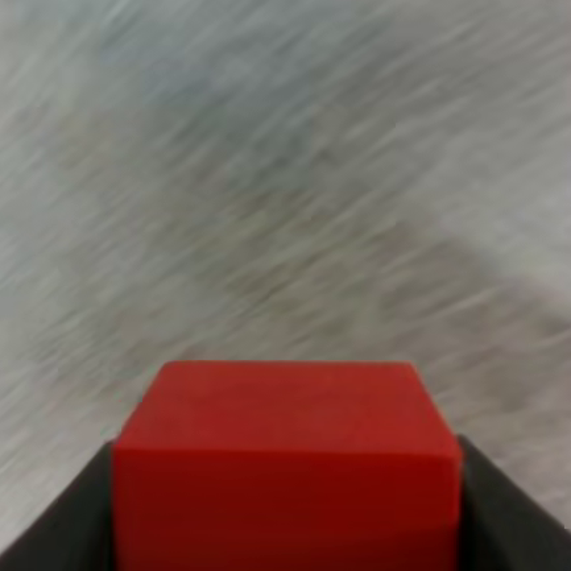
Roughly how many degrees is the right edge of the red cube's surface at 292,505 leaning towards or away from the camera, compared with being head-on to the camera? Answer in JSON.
{"direction": "away", "degrees": 5}

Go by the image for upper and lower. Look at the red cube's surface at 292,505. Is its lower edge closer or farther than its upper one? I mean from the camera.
Farther

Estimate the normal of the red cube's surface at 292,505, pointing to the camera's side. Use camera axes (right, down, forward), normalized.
[0.08, 0.10, -0.99]

